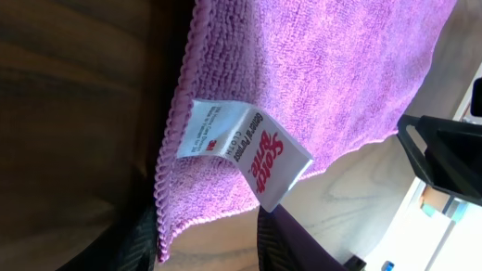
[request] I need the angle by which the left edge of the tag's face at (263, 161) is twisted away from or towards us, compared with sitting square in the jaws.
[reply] away by 54°
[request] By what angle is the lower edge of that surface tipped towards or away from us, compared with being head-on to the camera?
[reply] towards by 6°
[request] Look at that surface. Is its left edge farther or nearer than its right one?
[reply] farther
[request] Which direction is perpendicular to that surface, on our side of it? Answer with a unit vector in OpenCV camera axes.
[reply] [-0.74, -0.13, -0.66]
